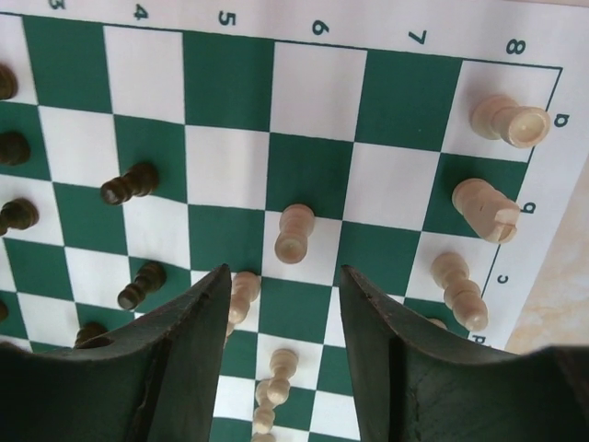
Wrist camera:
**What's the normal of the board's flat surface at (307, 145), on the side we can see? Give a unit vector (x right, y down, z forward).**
x=-0.12, y=0.38, z=-0.92

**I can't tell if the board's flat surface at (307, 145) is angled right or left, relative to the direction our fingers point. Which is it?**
left

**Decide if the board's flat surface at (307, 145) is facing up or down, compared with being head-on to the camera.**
down

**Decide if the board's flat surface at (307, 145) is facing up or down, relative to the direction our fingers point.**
up

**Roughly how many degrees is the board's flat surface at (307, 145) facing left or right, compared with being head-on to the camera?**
left by 5°

